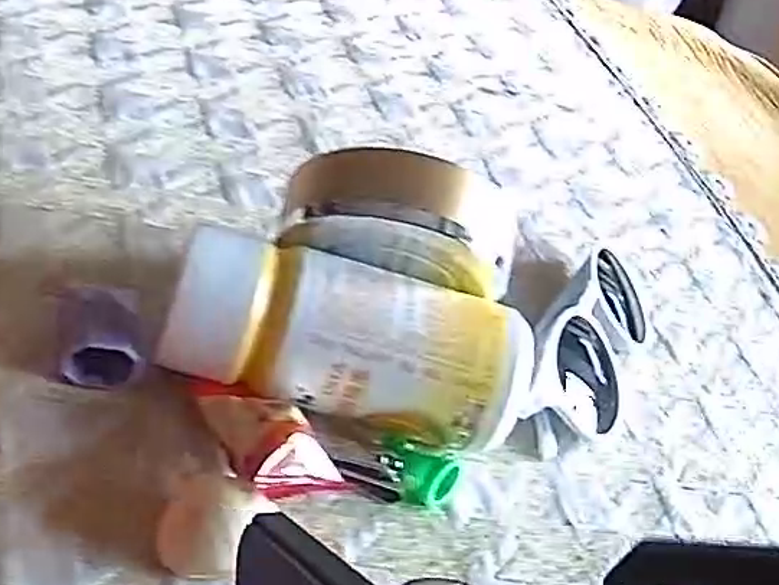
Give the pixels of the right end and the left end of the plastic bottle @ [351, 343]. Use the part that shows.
[525, 401] and [176, 286]
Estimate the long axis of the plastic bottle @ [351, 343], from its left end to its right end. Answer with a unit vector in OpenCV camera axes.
[0.94, 0.30, 0.18]
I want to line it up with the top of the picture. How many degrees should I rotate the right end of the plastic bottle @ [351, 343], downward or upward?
Turn it up by 18 degrees
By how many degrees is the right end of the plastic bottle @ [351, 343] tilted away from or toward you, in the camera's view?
Away by 10 degrees
